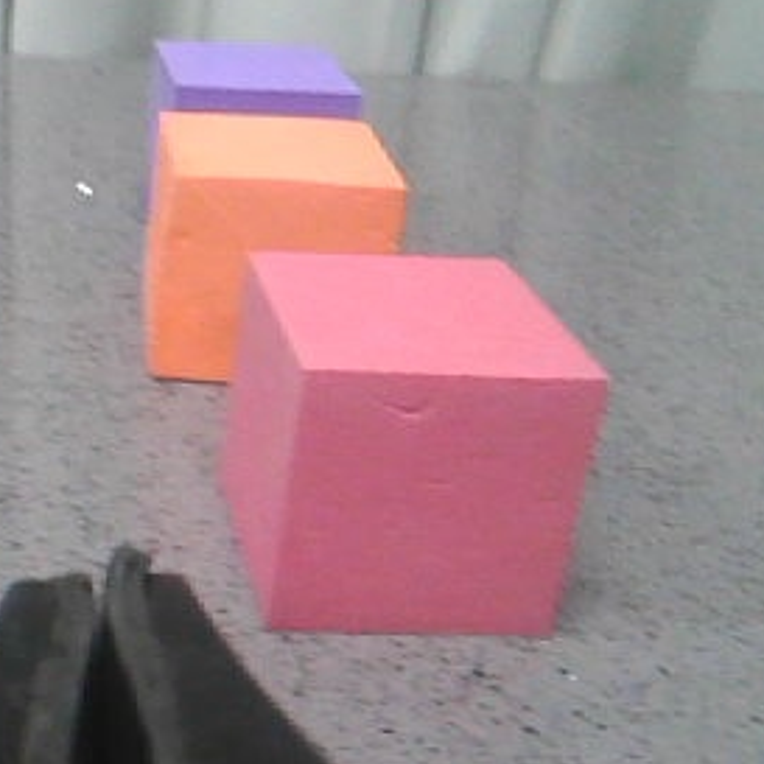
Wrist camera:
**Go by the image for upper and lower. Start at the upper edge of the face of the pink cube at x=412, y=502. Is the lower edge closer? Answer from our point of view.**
No.

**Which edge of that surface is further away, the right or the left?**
Right.

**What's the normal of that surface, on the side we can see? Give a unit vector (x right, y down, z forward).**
x=0.21, y=0.45, z=-0.87

